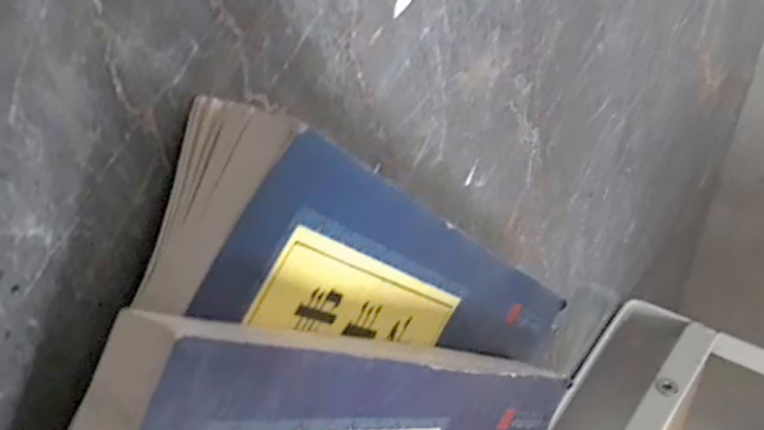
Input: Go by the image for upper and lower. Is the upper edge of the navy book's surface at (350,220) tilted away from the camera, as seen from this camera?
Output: no
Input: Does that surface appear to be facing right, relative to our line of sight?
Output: yes
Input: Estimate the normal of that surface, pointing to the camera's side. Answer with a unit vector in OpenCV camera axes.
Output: x=0.82, y=0.43, z=-0.38
